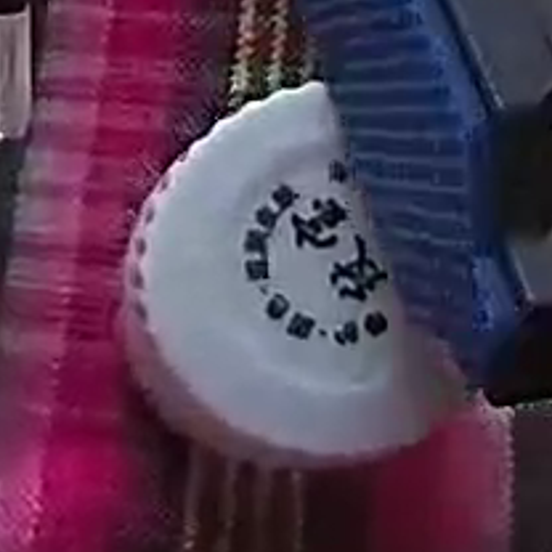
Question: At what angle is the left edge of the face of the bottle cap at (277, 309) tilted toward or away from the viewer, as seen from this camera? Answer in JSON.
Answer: {"direction": "toward", "degrees": 6}

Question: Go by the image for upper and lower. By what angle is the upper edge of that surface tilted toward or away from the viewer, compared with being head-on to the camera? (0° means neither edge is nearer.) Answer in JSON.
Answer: {"direction": "away", "degrees": 4}

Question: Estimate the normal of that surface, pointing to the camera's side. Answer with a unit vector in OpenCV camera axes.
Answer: x=0.10, y=-0.09, z=-0.99

